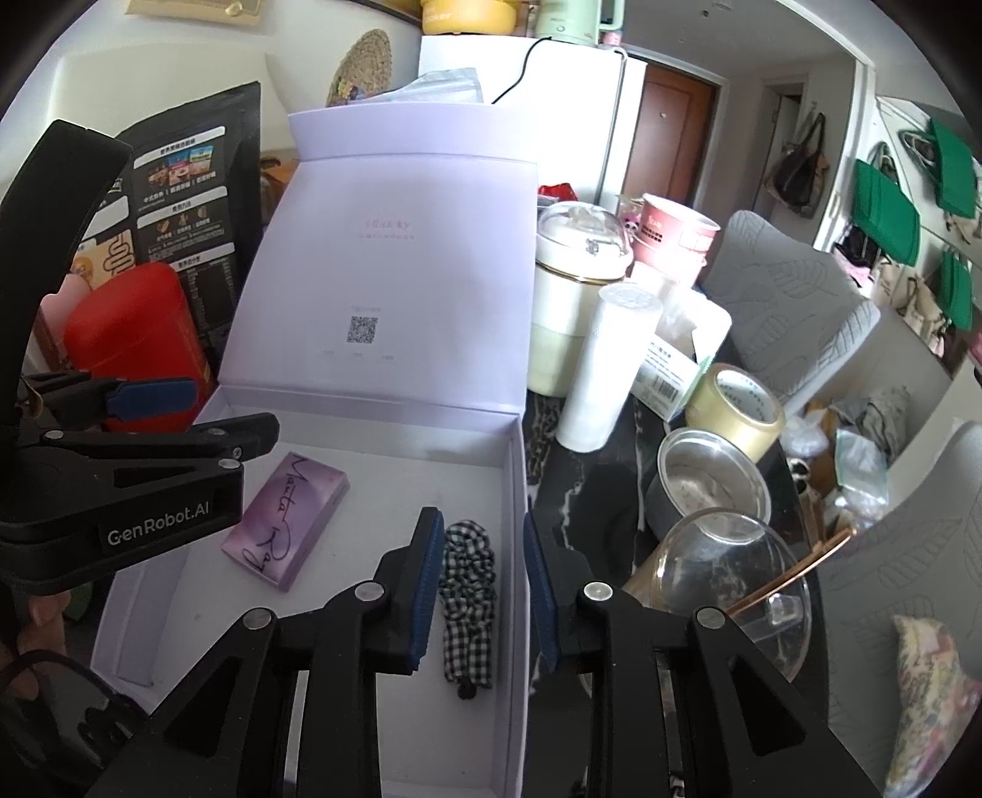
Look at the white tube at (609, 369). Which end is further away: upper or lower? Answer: the lower end
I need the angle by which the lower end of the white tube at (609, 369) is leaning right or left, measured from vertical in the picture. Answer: left by 20 degrees
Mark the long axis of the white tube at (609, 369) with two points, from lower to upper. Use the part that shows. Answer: (576, 452) and (637, 285)
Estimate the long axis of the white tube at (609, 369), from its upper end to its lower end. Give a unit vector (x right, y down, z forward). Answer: x=-0.11, y=0.75, z=0.66
